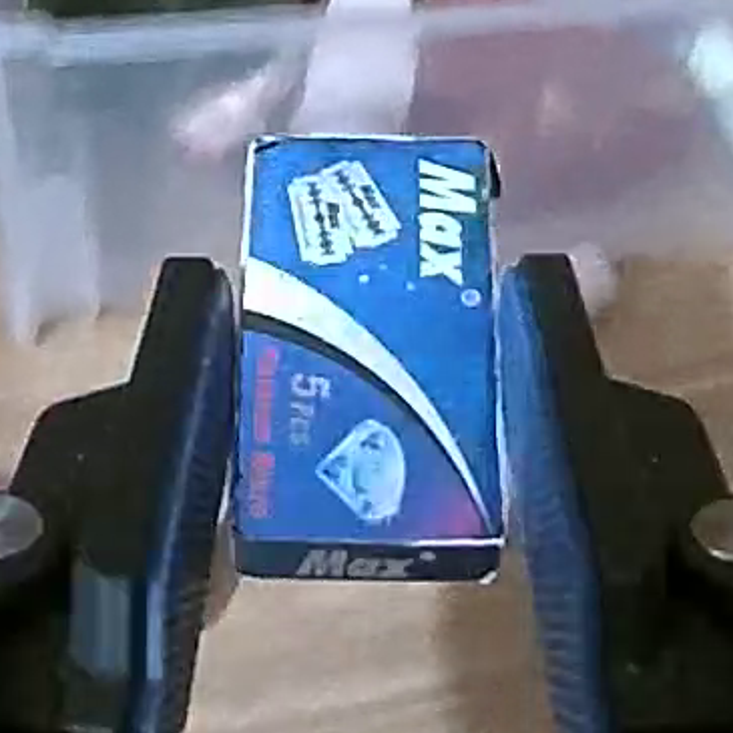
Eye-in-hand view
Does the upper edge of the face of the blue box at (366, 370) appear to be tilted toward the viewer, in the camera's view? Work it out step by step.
Normal (right, down, forward): x=-0.03, y=-0.38, z=-0.93
Result: Nope
